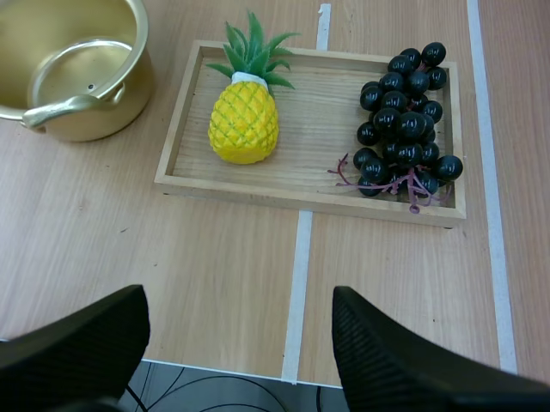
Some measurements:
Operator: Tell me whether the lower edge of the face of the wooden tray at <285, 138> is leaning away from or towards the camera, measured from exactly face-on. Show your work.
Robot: Normal (right, down, forward): x=-0.03, y=-0.32, z=-0.95
Result: towards the camera
